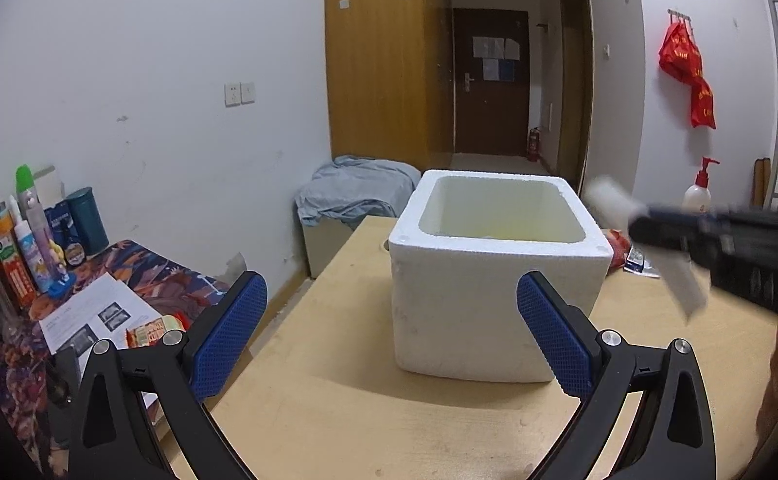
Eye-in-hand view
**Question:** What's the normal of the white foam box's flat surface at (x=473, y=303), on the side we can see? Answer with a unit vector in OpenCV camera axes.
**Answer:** x=-0.28, y=0.50, z=-0.82

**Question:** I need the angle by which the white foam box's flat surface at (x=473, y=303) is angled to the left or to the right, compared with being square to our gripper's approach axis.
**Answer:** left by 17 degrees

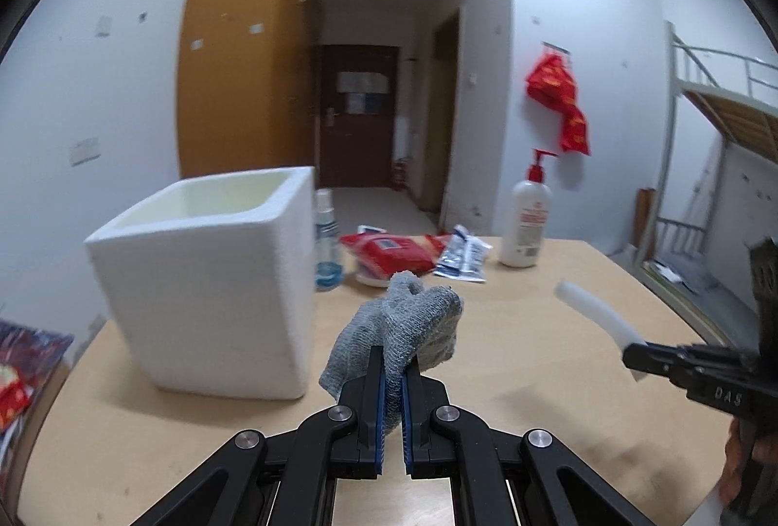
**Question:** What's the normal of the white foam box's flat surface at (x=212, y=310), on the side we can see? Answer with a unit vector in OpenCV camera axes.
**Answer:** x=0.13, y=0.47, z=-0.88

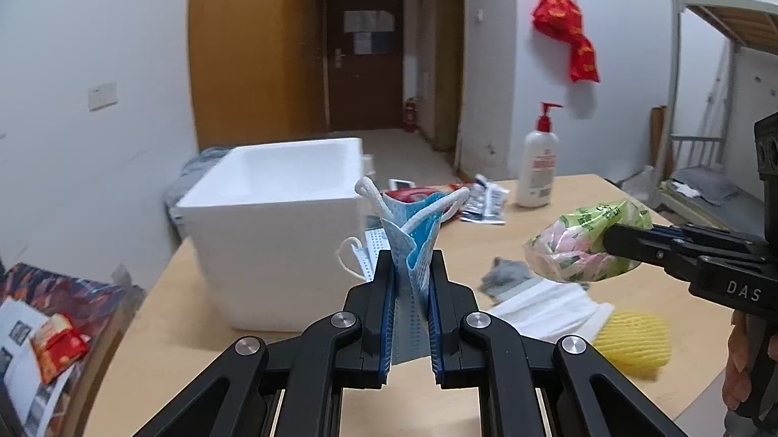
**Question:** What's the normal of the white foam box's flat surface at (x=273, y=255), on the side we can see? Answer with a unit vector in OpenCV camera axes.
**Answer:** x=0.11, y=0.50, z=-0.86

